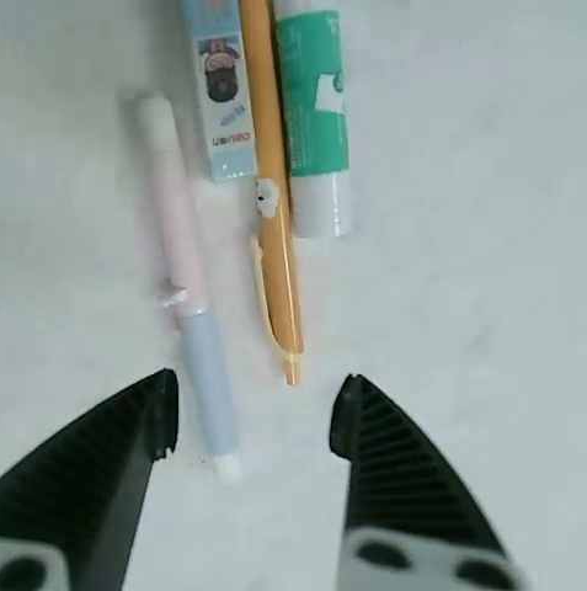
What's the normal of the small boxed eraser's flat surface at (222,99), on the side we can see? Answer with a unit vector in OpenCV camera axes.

x=0.24, y=0.22, z=-0.95

